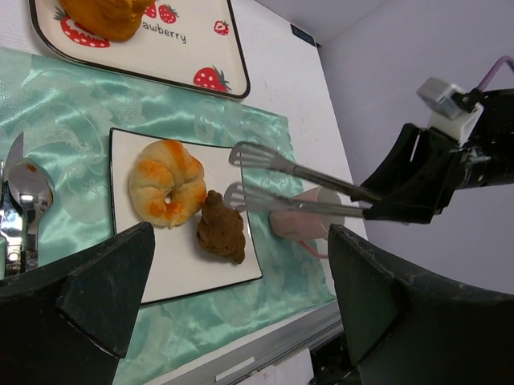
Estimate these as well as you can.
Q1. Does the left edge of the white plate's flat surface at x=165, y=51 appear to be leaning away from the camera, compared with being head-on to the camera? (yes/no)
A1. No

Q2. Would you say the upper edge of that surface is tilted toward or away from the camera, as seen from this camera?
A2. Away from the camera

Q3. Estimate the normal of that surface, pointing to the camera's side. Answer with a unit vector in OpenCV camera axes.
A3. [0.69, -0.26, -0.67]

